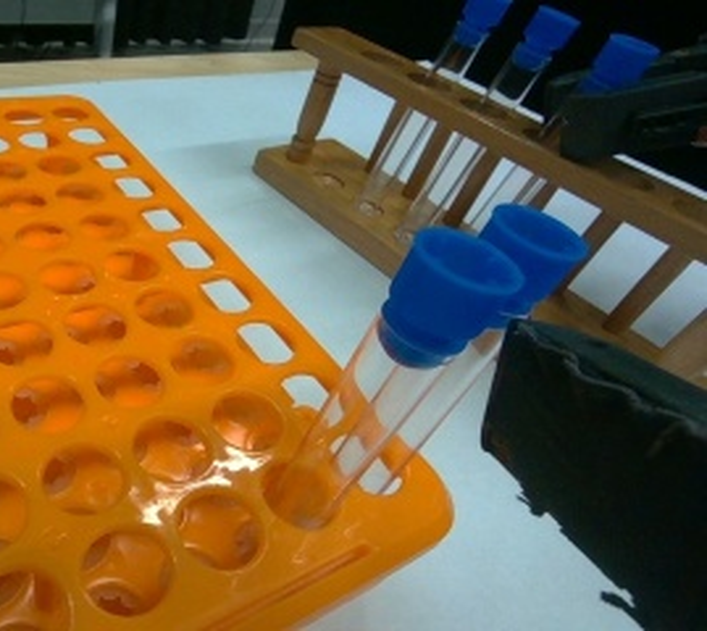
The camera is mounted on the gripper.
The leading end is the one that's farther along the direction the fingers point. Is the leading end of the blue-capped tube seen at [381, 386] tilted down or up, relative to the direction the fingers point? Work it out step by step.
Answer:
Ends: lower [288, 522]; upper [480, 240]
Axis, upper to lower (right, down, forward): [-0.35, 0.68, 0.64]
Fingers: [-0.32, -0.30, 0.90]
Result: down
